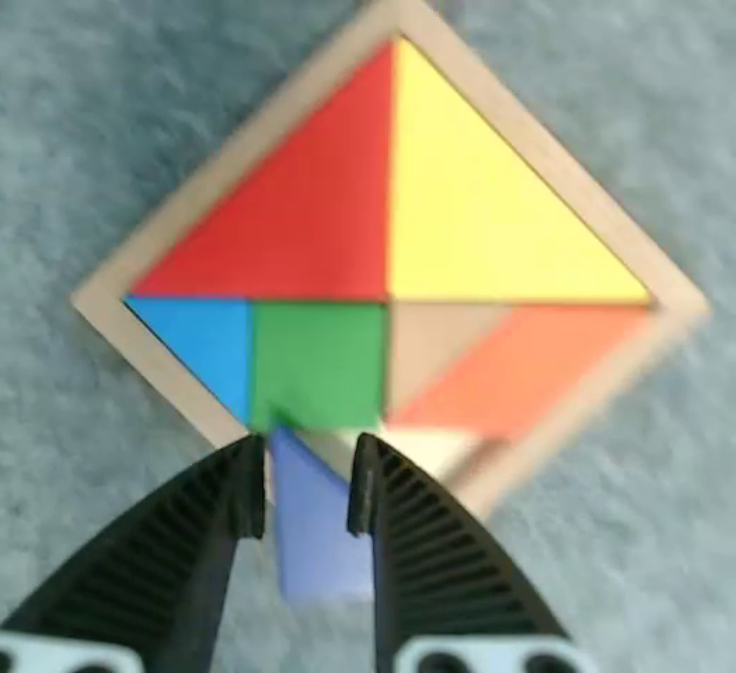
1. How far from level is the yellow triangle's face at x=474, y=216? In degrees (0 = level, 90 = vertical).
3 deg
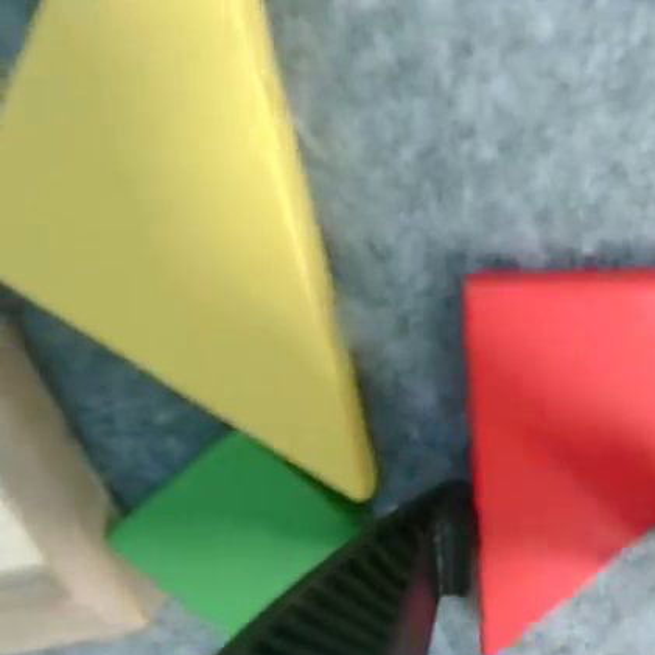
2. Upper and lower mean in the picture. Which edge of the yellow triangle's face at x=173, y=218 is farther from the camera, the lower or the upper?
lower
